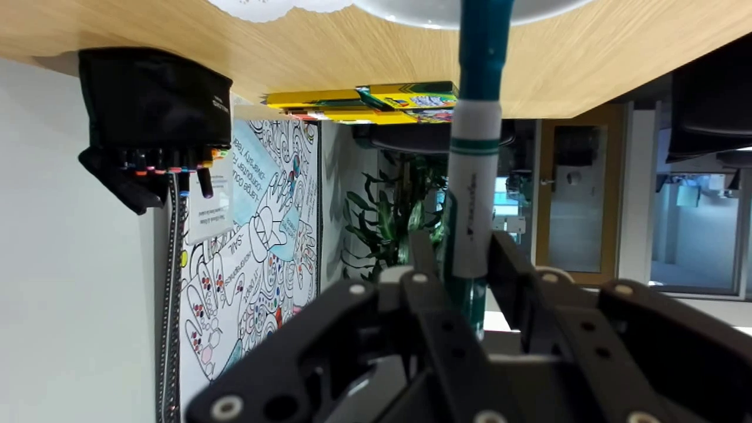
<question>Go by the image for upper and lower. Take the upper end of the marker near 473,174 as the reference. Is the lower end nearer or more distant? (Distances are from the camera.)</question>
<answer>More distant.</answer>
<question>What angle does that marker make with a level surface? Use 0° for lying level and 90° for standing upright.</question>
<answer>82 degrees.</answer>
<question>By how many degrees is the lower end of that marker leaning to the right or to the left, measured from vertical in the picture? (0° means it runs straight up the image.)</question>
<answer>Left by 5 degrees.</answer>
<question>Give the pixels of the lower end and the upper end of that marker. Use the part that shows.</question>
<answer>460,335 and 487,0</answer>
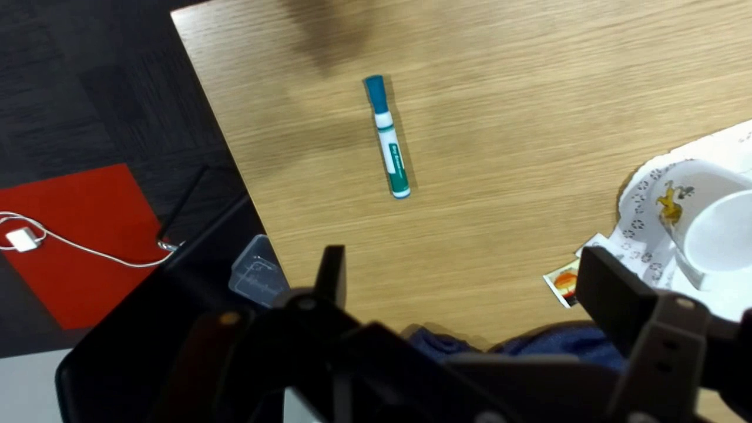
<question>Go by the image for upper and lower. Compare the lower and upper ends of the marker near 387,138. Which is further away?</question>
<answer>Lower.</answer>
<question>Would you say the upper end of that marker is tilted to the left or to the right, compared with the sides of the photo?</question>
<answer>Left.</answer>
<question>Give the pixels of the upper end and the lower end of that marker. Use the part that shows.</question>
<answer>371,75 and 403,198</answer>
